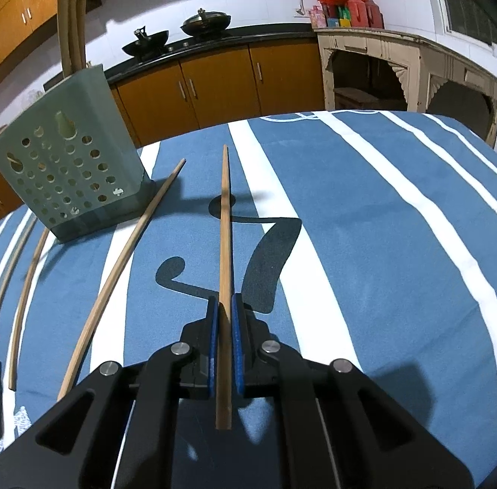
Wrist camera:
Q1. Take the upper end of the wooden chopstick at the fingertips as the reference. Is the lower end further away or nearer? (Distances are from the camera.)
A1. Nearer.

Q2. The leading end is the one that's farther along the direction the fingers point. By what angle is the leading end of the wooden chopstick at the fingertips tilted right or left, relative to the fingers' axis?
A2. 0 degrees.

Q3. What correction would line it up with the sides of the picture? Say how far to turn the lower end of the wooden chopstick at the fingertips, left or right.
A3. 0 degrees.

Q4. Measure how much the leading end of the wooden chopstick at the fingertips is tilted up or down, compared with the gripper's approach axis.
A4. 34 degrees up.

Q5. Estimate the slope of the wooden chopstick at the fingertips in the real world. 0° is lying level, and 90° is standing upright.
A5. 1 degree.

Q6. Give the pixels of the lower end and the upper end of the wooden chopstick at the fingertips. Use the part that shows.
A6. x=224, y=429 and x=226, y=145

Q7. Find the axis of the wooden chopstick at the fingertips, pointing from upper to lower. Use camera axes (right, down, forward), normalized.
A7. x=0.06, y=0.75, z=-0.65

